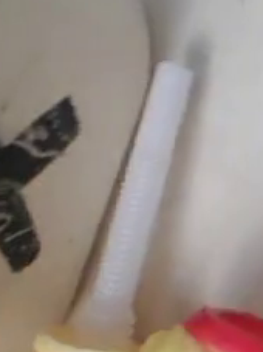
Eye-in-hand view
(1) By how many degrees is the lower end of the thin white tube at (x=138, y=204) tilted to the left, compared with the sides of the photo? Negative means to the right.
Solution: 16
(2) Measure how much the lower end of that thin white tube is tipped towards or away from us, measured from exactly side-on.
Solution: towards by 5°
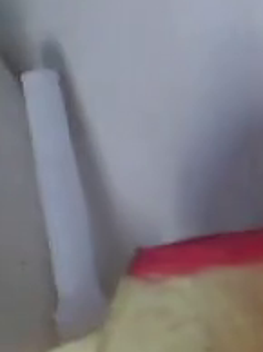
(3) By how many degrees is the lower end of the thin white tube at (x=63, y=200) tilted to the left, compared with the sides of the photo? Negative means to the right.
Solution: -11
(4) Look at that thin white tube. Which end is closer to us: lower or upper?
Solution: lower
